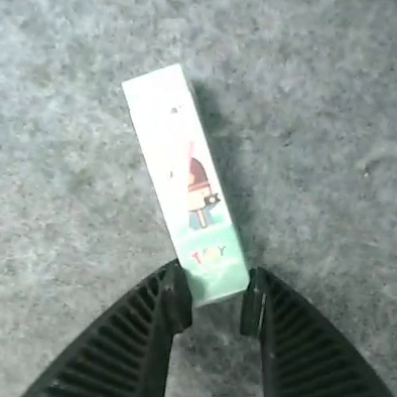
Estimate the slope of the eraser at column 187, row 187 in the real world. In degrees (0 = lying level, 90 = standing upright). 5°
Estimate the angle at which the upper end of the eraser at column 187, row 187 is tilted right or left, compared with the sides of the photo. Left by 20°
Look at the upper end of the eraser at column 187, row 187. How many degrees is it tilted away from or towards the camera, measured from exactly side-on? Towards by 1°
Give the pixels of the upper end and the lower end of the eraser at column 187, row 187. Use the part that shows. column 146, row 73 and column 226, row 297
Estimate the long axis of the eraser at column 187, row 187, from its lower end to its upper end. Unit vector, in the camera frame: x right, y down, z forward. [-0.33, -0.94, -0.05]
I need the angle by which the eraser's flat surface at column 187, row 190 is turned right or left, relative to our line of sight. Left by 8°
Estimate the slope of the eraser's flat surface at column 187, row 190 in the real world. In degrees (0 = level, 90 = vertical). 7°
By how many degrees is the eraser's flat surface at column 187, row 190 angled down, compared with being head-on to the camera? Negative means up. 4
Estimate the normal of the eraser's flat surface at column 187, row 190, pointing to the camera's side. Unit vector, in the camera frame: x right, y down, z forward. [-0.12, 0.09, -0.99]
